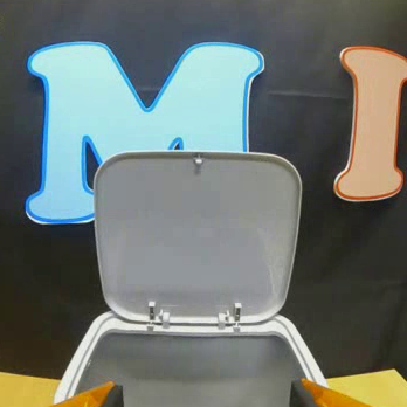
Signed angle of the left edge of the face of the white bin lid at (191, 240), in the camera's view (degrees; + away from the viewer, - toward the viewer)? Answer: 1
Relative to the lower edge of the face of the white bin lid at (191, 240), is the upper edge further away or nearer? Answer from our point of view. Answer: Nearer
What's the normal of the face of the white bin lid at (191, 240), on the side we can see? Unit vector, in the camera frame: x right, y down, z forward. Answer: [0.01, 0.27, -0.96]
